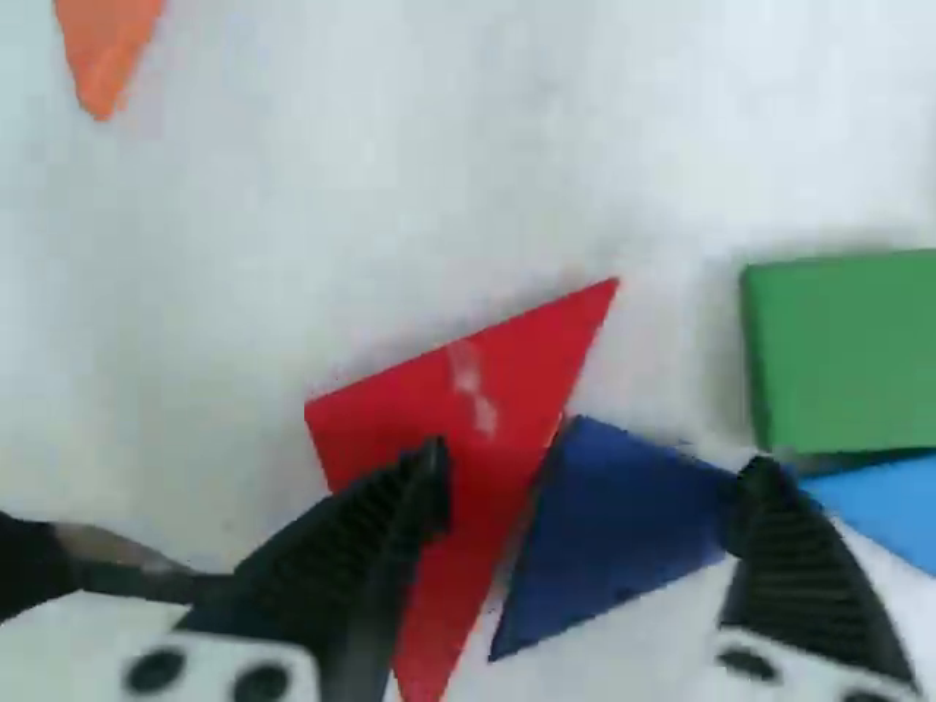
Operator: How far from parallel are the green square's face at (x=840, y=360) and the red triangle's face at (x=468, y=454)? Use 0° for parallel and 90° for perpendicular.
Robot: 2 degrees.
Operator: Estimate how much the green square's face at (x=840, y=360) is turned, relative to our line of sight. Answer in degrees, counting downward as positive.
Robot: -1
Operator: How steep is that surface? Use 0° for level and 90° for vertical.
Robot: 1 degree.
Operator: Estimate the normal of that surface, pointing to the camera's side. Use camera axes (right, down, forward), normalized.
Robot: x=-0.11, y=-0.03, z=-0.99
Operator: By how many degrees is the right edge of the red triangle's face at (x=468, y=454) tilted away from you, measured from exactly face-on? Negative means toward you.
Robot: -7
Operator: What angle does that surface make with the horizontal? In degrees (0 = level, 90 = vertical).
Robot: 3 degrees.
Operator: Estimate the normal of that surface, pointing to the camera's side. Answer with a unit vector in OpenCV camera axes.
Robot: x=-0.12, y=0.02, z=-0.99
